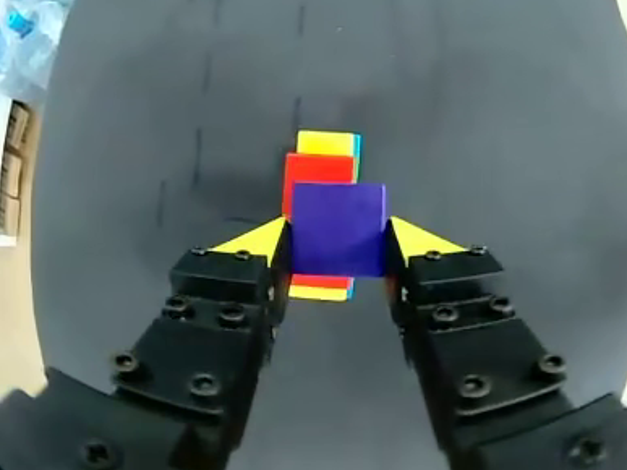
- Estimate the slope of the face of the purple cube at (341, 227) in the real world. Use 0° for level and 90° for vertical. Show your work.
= Normal (right, down, forward): [-0.11, 0.02, -0.99]
Up: [-0.08, 0.10, -0.99]
Result: 5 degrees.
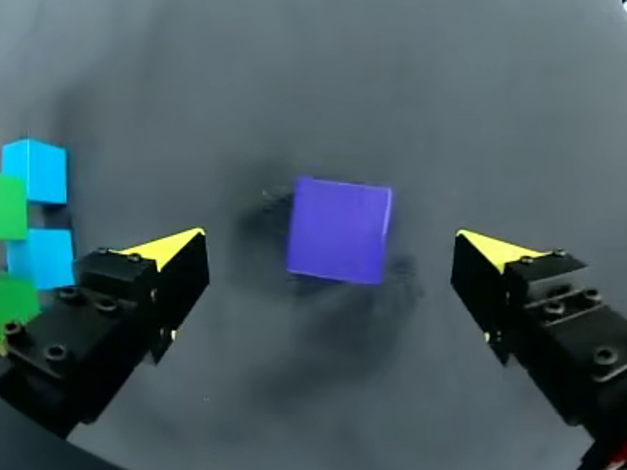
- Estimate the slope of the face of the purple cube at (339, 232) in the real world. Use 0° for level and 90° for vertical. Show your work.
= Normal (right, down, forward): [-0.13, 0.08, -0.99]
Up: [-0.13, 0.08, -0.99]
Result: 0 degrees.
